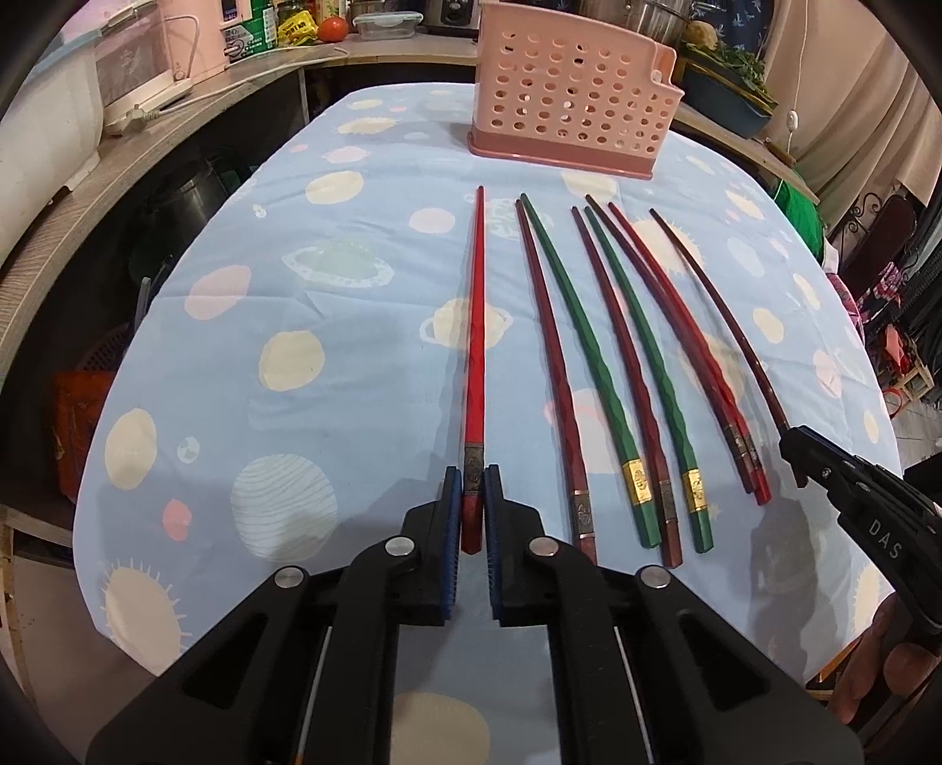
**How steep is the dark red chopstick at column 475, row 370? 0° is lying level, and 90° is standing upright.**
5 degrees.

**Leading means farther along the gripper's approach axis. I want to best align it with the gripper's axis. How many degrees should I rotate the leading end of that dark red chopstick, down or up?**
Turn it down by 41 degrees.

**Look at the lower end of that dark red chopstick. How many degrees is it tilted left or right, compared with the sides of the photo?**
Left by 1 degree.

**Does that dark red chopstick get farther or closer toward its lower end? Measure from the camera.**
Closer.

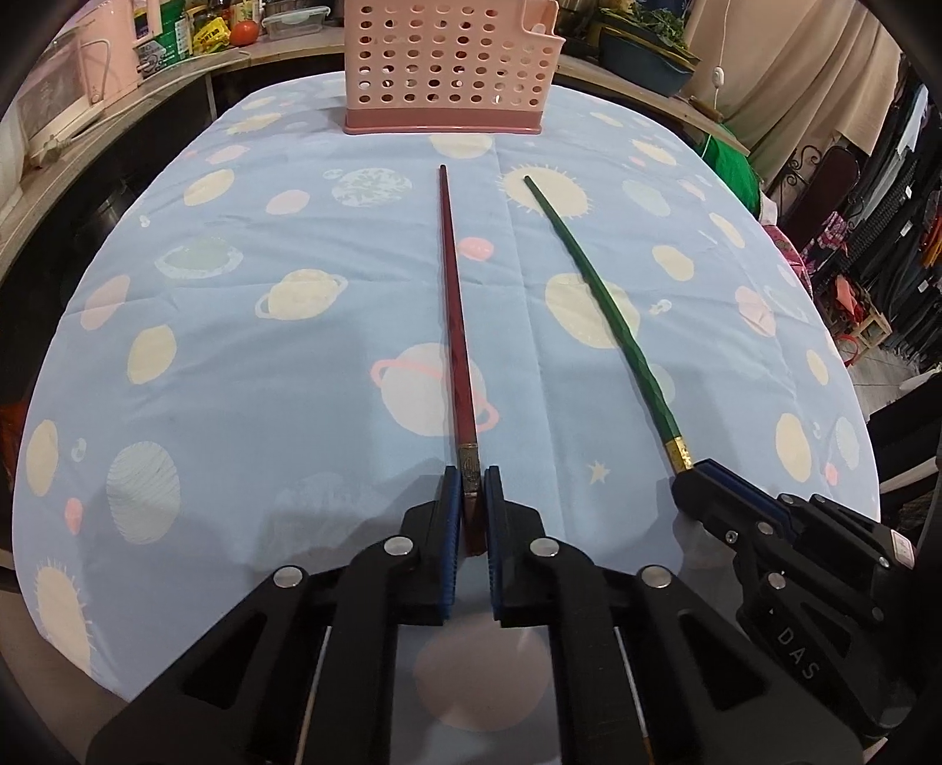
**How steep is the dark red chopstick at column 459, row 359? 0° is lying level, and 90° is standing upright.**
1 degree.

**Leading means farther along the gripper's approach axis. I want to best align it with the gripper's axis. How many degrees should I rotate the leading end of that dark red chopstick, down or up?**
Turn it down by 47 degrees.

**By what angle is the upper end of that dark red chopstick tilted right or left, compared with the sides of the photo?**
Left by 5 degrees.

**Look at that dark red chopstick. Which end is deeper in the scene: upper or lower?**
Upper.

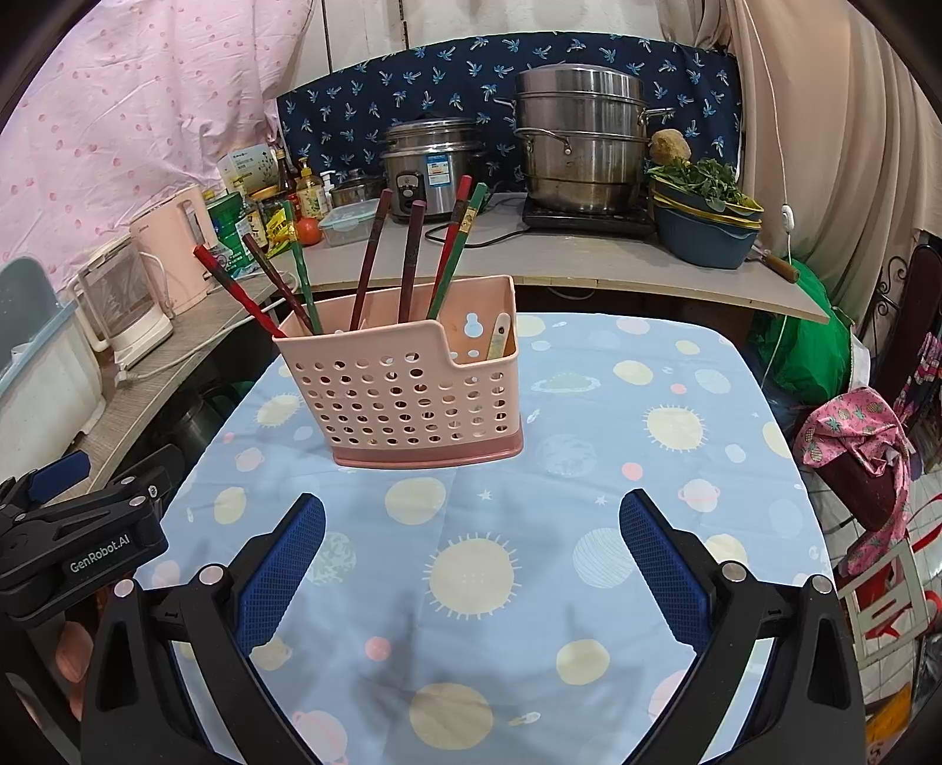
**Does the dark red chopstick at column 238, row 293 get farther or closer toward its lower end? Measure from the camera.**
Farther.

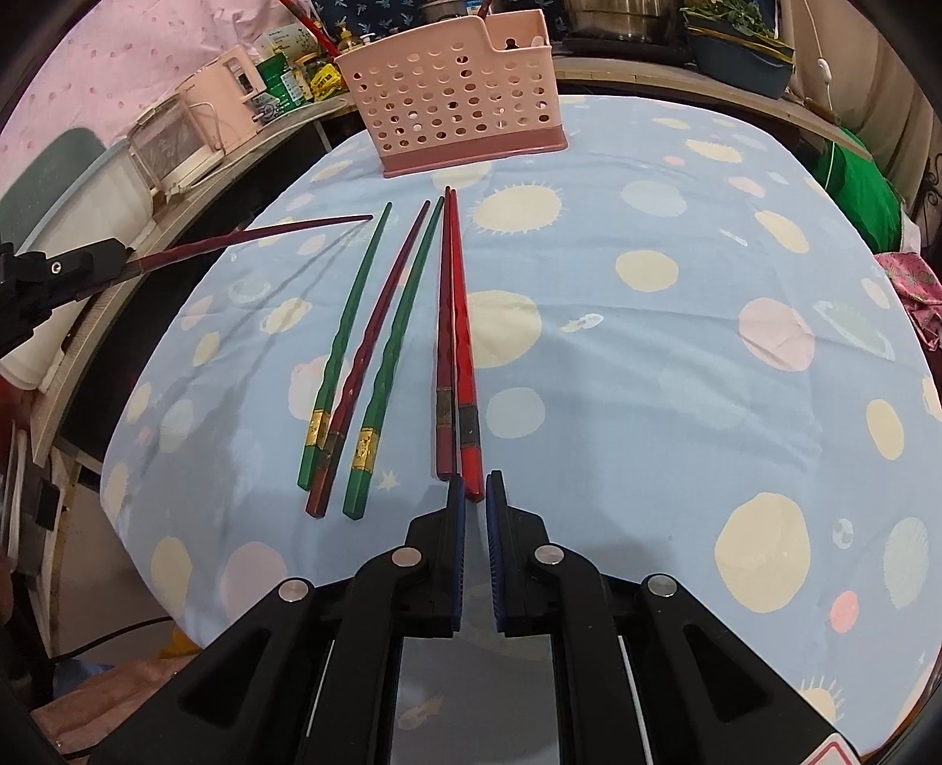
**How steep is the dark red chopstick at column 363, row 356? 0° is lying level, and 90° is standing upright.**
1 degree.

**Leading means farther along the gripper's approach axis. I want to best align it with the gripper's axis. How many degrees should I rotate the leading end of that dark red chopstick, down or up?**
Turn it down by 45 degrees.

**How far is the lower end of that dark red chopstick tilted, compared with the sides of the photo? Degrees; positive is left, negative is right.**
20

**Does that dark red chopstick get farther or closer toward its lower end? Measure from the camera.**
Closer.

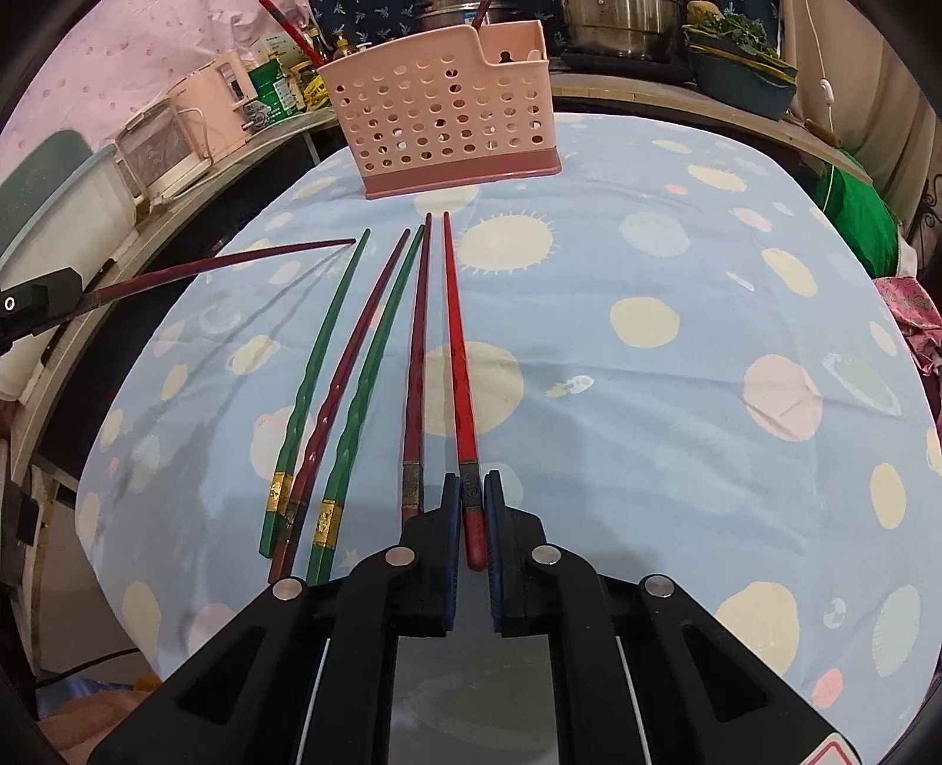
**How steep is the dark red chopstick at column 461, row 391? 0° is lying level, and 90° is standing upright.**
4 degrees.

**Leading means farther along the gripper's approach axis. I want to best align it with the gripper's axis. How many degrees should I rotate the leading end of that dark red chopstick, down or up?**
Turn it down by 37 degrees.

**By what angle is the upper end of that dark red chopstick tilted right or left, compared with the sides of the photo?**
Left by 5 degrees.

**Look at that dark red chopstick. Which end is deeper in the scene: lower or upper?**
Upper.

